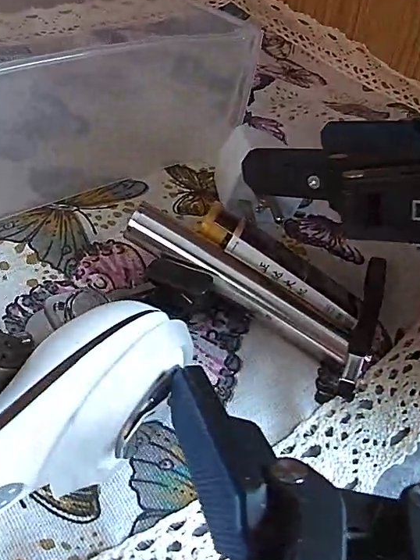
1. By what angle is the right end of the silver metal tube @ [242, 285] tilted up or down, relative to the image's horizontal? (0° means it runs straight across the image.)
down by 36 deg
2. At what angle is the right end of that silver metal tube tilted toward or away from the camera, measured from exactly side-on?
away from the camera by 5 deg
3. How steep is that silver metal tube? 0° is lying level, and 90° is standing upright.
13 deg
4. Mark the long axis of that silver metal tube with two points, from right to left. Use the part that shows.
[345, 362] and [134, 210]
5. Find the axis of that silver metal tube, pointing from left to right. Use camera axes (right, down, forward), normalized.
[0.82, 0.57, 0.03]
